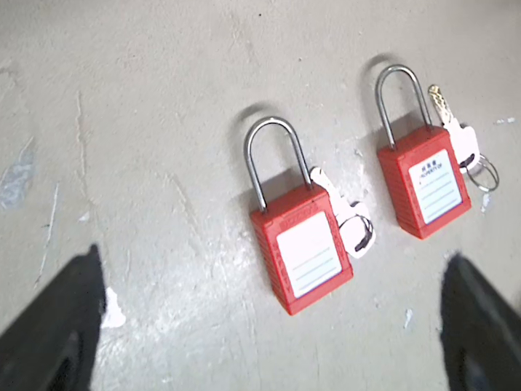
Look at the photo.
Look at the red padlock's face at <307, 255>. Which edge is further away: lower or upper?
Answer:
lower
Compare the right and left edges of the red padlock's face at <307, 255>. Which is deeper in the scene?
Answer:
right
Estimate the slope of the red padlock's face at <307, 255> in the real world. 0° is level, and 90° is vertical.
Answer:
1°
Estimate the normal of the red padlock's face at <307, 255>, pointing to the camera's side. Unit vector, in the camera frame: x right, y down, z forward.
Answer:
[0.32, 0.25, -0.92]
